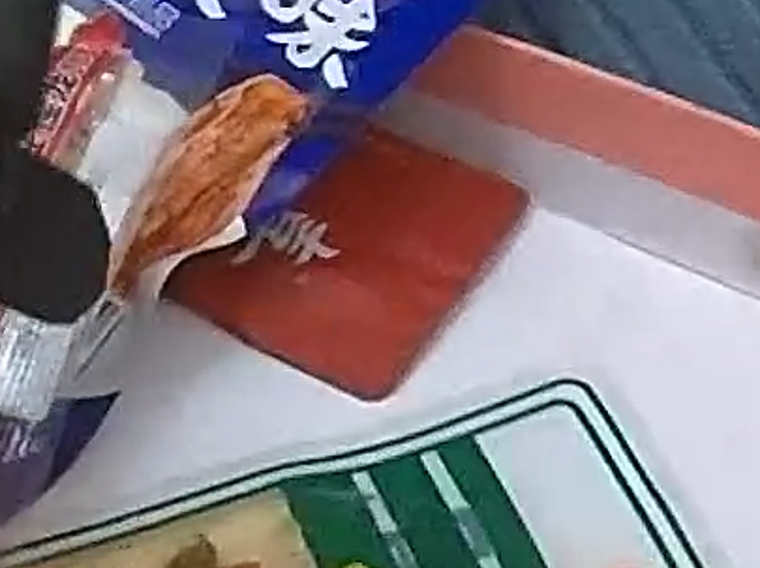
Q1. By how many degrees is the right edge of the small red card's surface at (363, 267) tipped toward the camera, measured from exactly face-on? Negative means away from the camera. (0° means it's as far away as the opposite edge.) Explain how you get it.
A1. Normal (right, down, forward): [0.11, -0.61, -0.78]
Result: -8

